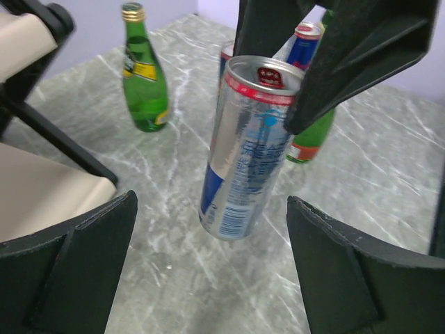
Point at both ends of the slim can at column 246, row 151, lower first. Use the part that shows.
column 224, row 239 and column 269, row 58

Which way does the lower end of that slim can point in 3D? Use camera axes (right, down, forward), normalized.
(-0.15, 0.79, 0.60)

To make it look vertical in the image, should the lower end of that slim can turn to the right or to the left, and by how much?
turn it 14° right

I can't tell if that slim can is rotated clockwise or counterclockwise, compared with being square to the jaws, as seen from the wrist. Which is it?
CW

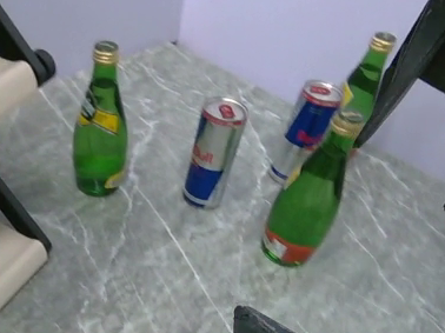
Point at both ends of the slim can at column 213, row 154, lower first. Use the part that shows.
column 199, row 207 and column 227, row 98

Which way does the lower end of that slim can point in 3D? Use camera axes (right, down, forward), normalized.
(-0.21, 0.81, 0.54)

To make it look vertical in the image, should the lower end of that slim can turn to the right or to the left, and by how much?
turn it 14° right

